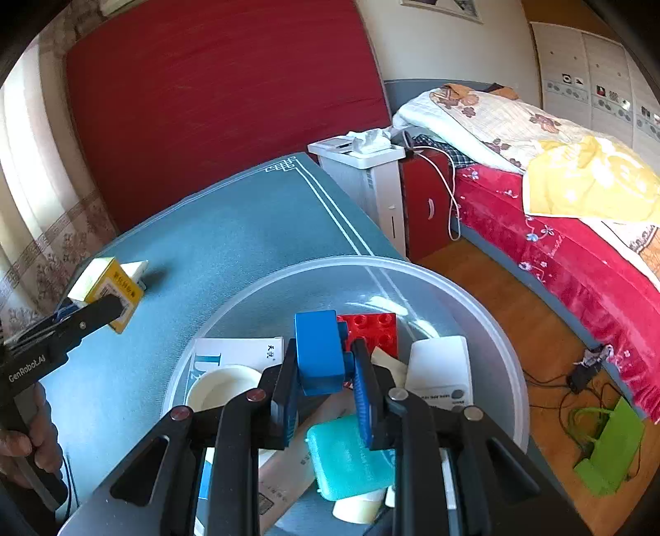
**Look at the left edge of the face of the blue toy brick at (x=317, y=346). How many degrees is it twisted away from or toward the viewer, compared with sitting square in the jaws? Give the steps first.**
Normal (right, down, forward): [0.00, -0.68, -0.74]
Line between the fingertips: [1.00, 0.00, 0.02]
Result: away by 1 degree

